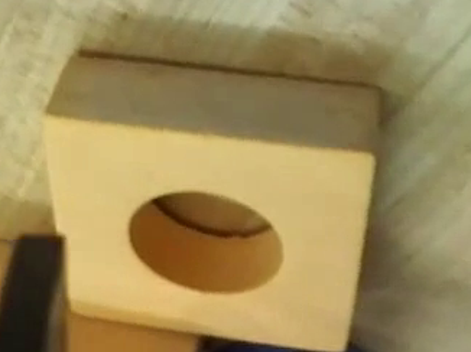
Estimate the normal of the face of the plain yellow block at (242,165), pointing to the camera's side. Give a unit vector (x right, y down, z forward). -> x=-0.15, y=0.71, z=-0.69
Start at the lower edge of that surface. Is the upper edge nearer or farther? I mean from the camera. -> nearer
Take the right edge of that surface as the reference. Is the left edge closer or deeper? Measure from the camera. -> deeper
